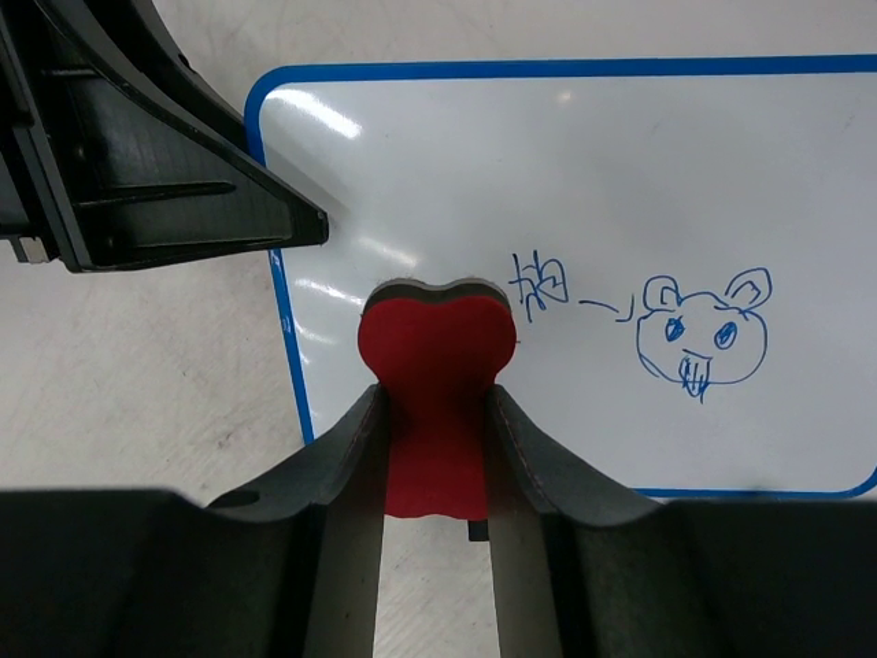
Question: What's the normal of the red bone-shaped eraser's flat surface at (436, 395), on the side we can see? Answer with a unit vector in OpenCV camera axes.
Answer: x=0.02, y=0.46, z=-0.89

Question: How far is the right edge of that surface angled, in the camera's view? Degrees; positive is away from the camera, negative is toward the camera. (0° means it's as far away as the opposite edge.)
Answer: 1

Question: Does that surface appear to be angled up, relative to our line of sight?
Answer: No.

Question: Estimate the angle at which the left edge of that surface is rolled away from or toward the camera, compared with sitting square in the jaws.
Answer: Toward by 2 degrees.

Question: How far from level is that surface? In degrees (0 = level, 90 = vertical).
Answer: 37 degrees.

